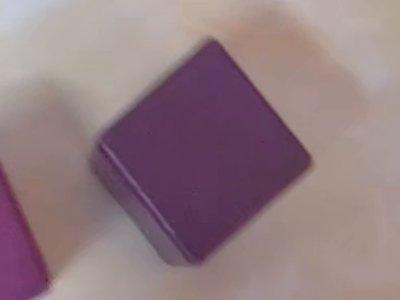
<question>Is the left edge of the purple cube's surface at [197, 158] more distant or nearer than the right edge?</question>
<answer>Nearer.</answer>
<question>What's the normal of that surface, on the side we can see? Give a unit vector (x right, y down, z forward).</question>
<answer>x=0.21, y=-0.12, z=-0.97</answer>
